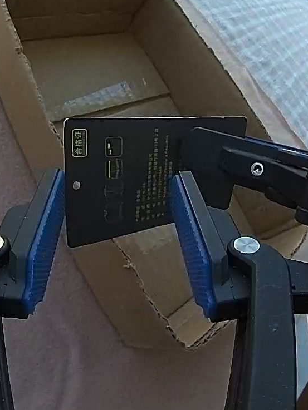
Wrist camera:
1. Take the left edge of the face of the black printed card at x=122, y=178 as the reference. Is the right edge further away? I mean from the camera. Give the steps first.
Normal (right, down, forward): [0.52, 0.33, -0.79]
Result: yes
